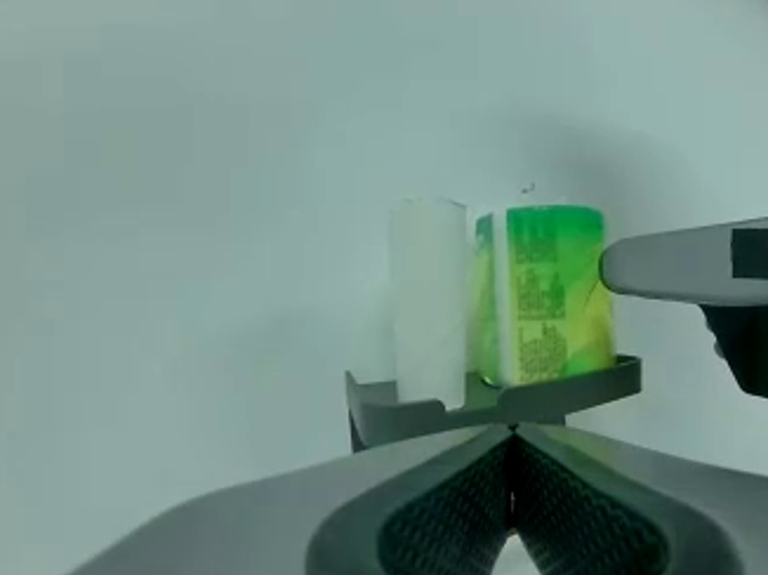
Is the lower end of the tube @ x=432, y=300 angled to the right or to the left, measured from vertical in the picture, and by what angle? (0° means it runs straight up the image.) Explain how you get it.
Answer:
Ends: lower x=437, y=407; upper x=431, y=196
Result: 1° to the right
